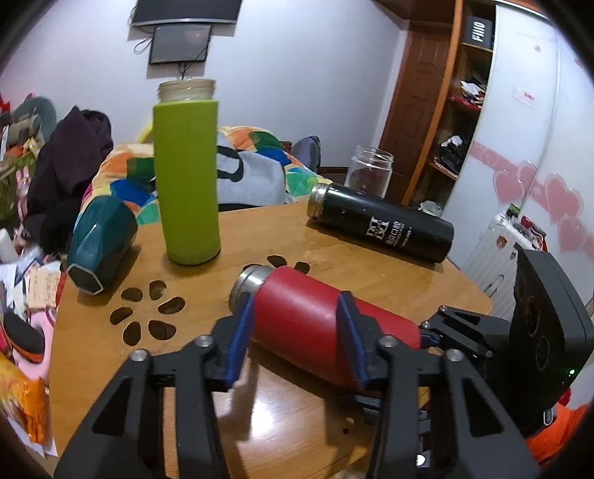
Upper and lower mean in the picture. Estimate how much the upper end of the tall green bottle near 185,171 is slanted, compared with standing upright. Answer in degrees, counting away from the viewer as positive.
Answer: 1
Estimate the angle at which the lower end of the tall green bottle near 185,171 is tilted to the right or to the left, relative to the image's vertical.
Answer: 3° right
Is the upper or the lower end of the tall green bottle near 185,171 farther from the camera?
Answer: lower
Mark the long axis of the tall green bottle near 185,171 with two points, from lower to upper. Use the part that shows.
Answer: 197,264 and 186,79
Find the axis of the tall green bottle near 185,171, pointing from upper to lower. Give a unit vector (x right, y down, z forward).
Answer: x=-0.12, y=0.83, z=0.54
